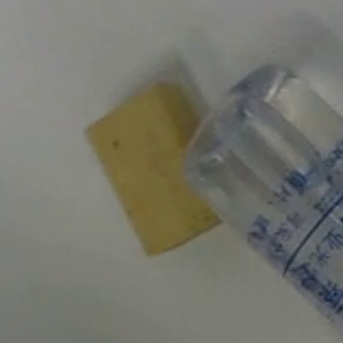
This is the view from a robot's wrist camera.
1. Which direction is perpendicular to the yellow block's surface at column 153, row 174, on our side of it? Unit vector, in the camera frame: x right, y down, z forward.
[-0.50, 0.05, -0.87]
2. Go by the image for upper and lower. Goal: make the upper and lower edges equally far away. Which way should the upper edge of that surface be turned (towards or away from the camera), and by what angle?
Turn it 3 degrees away from the camera
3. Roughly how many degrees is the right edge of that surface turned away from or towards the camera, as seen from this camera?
31 degrees towards
